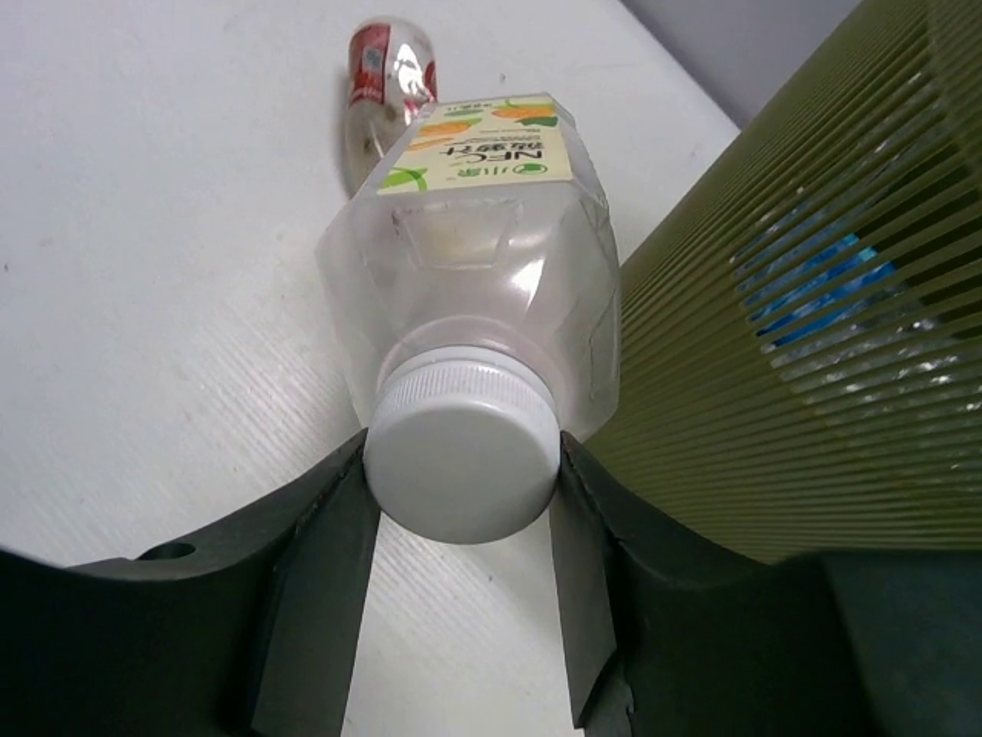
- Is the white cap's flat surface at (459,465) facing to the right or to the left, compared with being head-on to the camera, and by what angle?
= 3 deg left
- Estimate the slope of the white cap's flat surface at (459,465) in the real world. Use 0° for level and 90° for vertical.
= 45 deg
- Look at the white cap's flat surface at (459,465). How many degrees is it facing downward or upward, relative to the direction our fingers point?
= 27 deg up
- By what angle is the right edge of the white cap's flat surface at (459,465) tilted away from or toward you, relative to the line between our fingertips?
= 1 deg away
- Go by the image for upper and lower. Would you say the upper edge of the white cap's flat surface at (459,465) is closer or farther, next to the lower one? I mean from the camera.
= Closer
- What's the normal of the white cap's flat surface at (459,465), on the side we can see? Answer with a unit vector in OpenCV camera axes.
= x=0.01, y=0.39, z=-0.92
